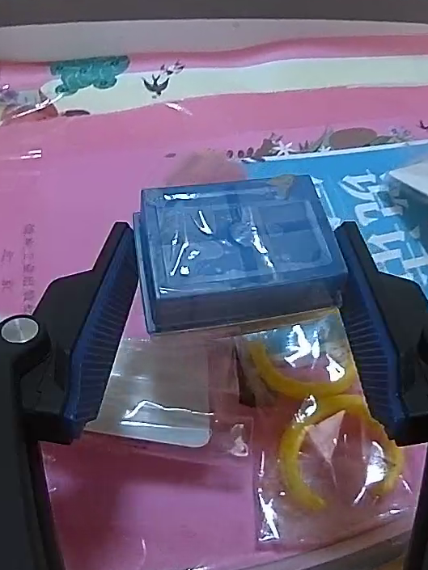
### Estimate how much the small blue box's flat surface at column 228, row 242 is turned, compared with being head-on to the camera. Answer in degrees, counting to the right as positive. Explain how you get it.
Normal (right, down, forward): (0.09, -0.44, -0.89)
Result: 7

